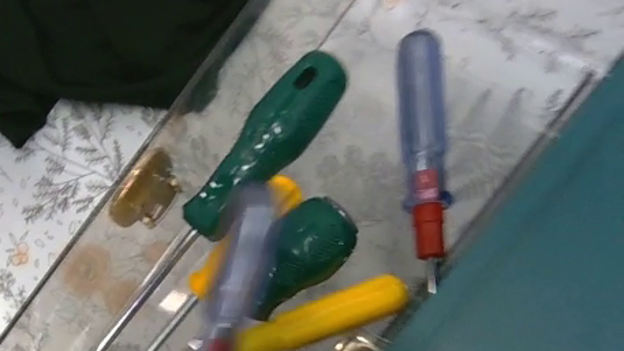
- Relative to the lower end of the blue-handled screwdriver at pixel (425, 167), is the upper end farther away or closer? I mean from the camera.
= farther away
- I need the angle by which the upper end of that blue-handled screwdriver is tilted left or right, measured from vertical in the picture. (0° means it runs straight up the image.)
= 3° left
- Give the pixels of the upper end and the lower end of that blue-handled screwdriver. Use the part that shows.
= (417, 30) and (431, 291)
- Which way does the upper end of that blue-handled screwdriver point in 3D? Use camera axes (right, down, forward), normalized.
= [-0.05, -0.93, 0.37]
